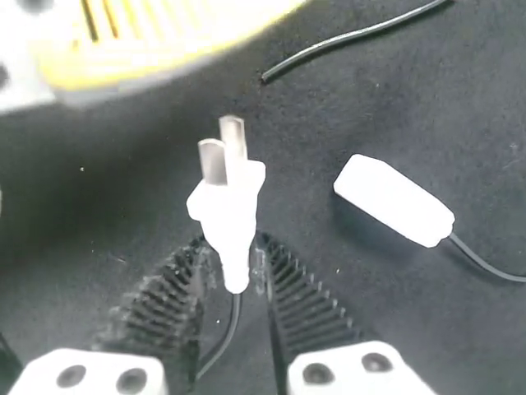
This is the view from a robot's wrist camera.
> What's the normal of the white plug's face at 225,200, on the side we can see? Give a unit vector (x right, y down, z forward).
[-0.14, 0.31, -0.94]
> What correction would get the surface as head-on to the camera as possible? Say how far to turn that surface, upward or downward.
Turn it up by 19°.
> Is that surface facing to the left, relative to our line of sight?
Yes.
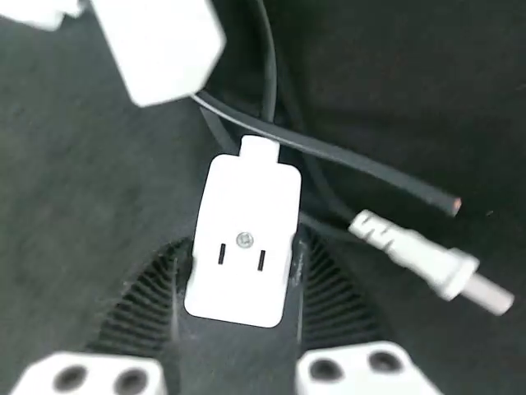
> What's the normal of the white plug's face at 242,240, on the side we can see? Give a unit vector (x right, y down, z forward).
[-0.01, 0.07, -1.00]
